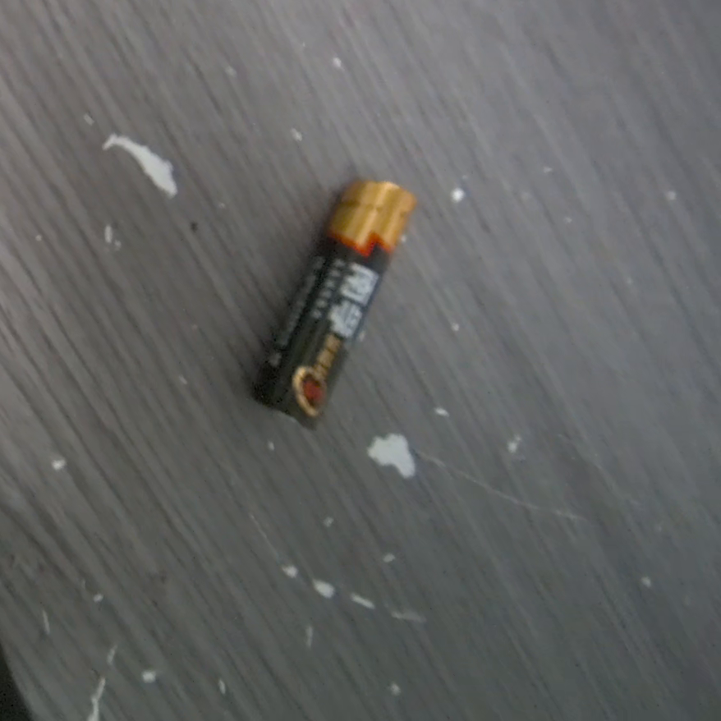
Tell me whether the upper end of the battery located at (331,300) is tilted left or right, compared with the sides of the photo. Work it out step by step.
Ends: upper (385,181); lower (281,412)
Result: Right
